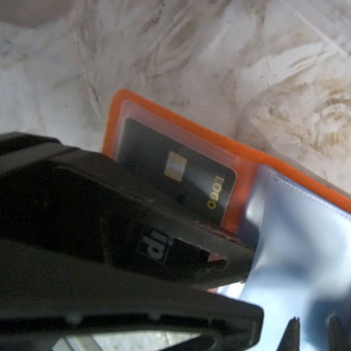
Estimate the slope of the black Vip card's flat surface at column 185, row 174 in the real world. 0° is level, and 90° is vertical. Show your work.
Normal (right, down, forward): [-0.68, 0.05, -0.73]
Up: [-0.82, -0.03, -0.57]
Result: 13°
